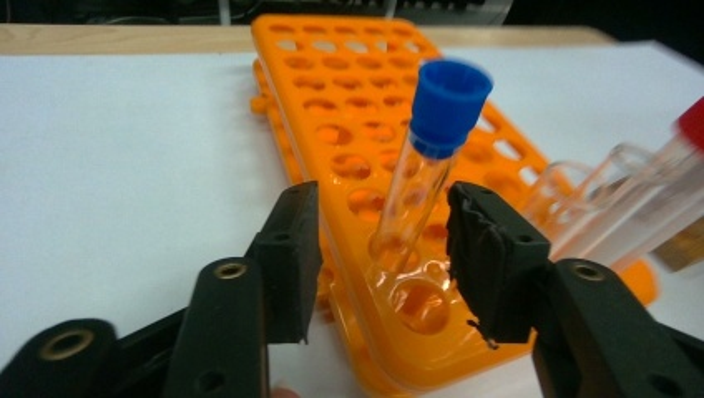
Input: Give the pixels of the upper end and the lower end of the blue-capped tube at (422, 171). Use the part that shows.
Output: (464, 63) and (382, 270)
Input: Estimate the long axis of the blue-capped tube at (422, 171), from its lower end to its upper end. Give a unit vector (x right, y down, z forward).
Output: [0.12, -0.62, -0.78]
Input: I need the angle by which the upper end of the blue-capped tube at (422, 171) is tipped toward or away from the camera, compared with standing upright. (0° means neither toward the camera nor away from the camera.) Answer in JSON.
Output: {"direction": "toward", "degrees": 5}
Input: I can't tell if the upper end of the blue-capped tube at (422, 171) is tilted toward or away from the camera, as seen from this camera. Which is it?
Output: toward
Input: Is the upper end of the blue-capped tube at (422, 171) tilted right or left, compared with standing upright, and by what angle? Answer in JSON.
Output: {"direction": "left", "degrees": 1}
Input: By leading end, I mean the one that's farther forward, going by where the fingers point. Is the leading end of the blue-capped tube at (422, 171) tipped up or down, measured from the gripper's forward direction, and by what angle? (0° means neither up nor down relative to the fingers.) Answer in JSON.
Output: {"direction": "down", "degrees": 56}
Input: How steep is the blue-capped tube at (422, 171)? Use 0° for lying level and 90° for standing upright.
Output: 85 degrees
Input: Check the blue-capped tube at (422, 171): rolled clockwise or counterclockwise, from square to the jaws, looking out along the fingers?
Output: clockwise
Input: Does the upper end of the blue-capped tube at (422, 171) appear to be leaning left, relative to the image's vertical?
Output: no
